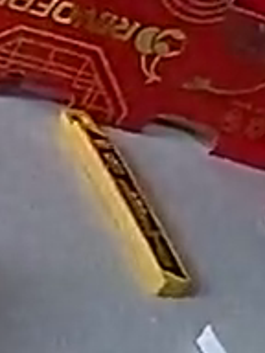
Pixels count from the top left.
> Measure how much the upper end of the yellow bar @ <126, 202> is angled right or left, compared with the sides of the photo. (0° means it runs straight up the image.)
Left by 30 deg.
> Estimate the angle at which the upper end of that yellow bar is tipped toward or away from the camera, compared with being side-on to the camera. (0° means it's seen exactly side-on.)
Away by 34 deg.
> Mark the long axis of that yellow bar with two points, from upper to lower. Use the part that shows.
<70, 106> and <179, 299>
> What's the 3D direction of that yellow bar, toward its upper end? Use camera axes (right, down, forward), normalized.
(-0.43, -0.70, 0.57)
